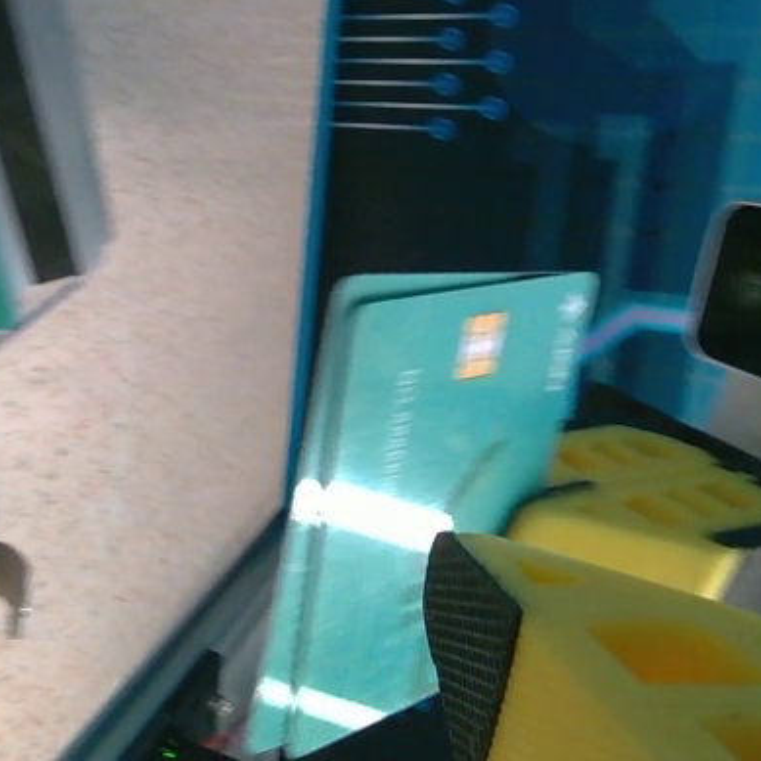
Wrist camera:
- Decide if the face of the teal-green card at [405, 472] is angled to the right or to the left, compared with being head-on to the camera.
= to the right
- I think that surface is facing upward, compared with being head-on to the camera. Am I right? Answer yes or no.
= no
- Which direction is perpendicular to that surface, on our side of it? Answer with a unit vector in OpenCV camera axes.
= [0.64, 0.37, -0.68]
